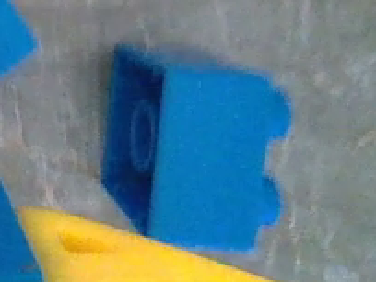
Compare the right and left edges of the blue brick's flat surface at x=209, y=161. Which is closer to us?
the left edge

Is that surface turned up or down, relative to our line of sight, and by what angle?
15° down

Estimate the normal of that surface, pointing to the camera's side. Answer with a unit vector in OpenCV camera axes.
(0.38, 0.22, -0.90)

